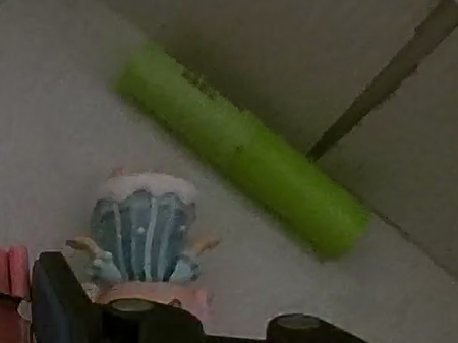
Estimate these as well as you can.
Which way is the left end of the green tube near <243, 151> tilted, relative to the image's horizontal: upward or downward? upward
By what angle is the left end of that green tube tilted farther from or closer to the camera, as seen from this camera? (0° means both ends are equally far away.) 2 degrees closer to the camera
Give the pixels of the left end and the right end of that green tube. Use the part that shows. <130, 60> and <353, 244>
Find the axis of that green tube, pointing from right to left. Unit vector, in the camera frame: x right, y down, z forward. x=-0.78, y=-0.63, z=-0.03
